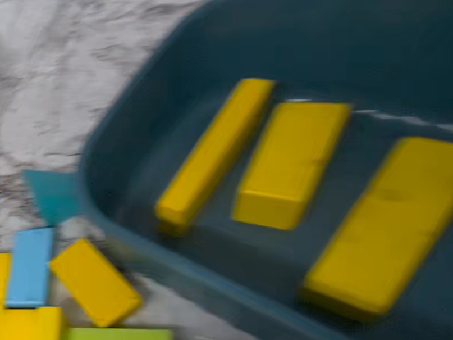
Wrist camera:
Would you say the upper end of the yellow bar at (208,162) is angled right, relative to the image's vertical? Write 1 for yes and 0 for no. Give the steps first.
Ends: upper (262,78); lower (164,232)
Result: 1
